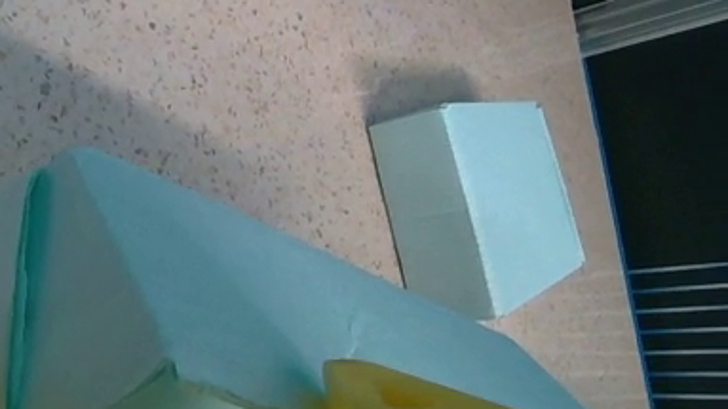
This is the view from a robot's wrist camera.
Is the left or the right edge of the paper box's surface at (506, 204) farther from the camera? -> The right edge
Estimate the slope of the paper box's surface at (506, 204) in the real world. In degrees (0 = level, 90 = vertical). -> 1 deg
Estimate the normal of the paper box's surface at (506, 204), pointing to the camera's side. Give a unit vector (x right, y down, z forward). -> (0.86, -0.18, -0.47)
